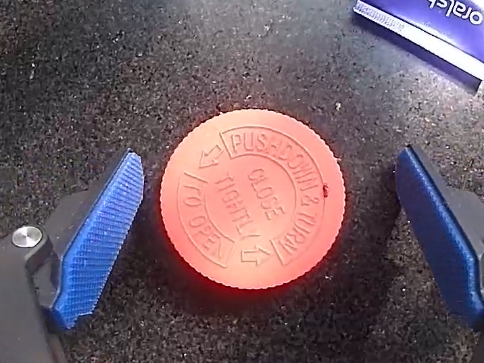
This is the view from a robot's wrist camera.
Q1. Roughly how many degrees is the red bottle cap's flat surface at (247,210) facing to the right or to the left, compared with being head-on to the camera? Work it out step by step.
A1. Normal (right, down, forward): (-0.06, -0.10, -0.99)
Result: 3 degrees left.

